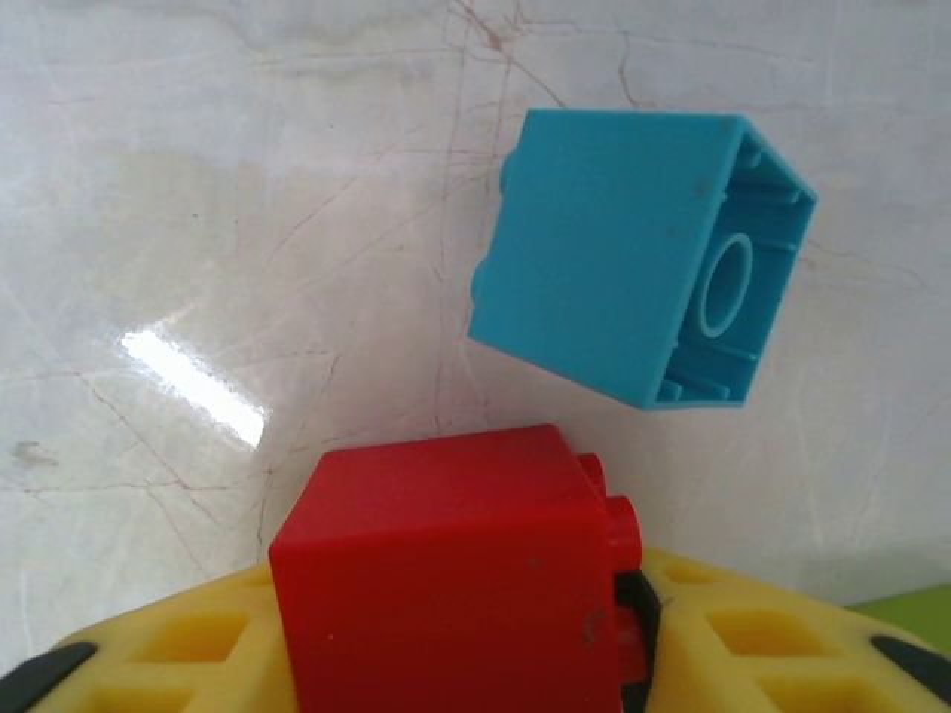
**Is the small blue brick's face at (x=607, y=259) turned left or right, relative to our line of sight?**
Left.

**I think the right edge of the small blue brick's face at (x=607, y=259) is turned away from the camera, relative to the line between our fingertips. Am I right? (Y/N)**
N

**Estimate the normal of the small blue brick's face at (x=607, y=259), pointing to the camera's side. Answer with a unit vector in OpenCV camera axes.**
(-0.68, -0.03, -0.73)

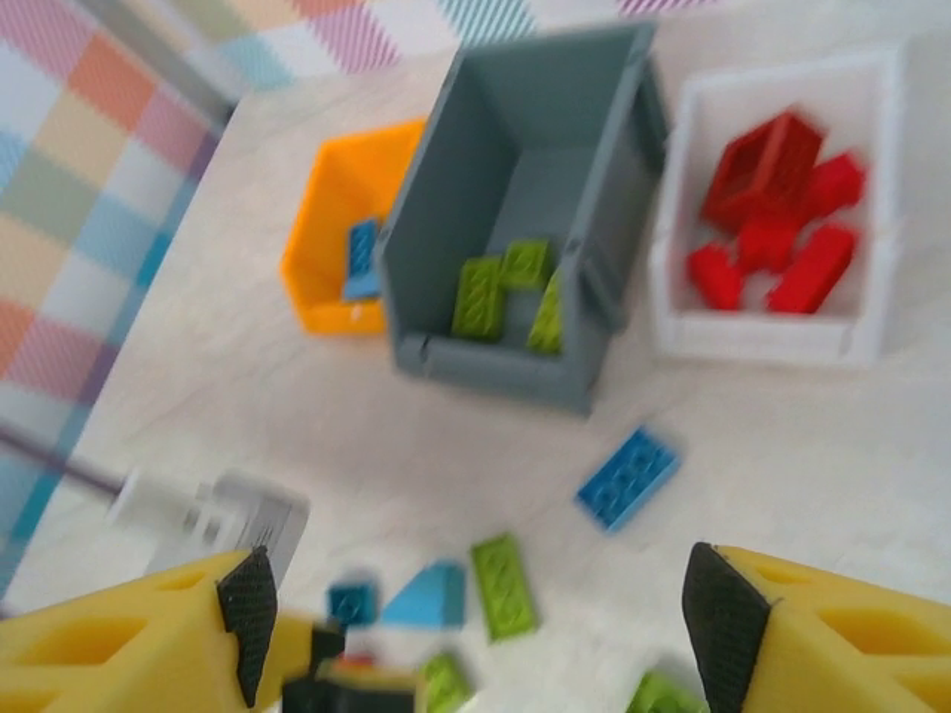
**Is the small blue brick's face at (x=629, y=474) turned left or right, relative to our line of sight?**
Left.

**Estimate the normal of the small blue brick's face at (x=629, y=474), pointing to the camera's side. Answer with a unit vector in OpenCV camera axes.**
(-0.46, -0.31, -0.84)

